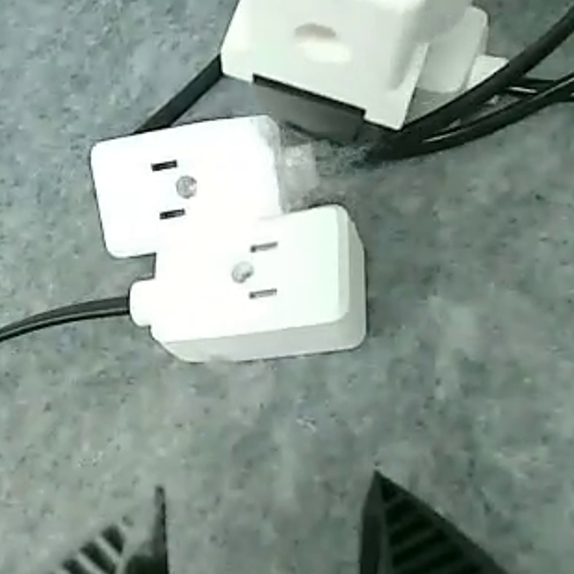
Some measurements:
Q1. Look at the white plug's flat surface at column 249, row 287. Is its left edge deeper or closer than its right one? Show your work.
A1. Normal (right, down, forward): (-0.36, -0.45, -0.82)
Result: deeper

